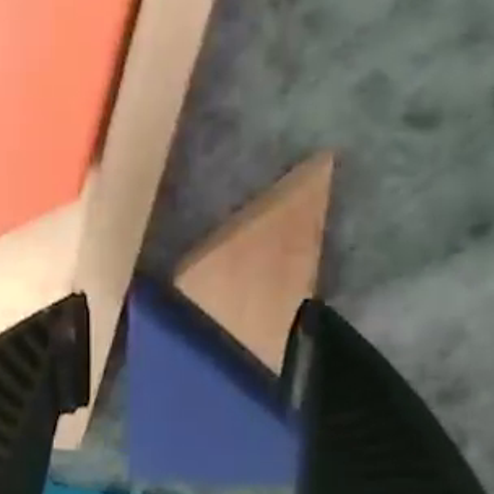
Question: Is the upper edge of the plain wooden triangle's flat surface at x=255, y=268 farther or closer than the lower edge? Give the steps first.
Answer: Normal (right, down, forward): [-0.06, 0.59, -0.81]
Result: Closer

